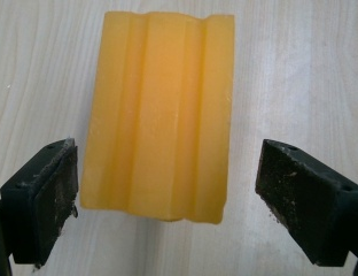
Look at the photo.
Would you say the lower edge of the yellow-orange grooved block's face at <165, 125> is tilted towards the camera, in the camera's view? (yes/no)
Yes
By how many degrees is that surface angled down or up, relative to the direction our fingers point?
Up by 26 deg
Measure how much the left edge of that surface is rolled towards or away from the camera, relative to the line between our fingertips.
Away by 5 deg
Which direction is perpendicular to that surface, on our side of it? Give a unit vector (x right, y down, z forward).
x=0.05, y=-0.15, z=-0.99
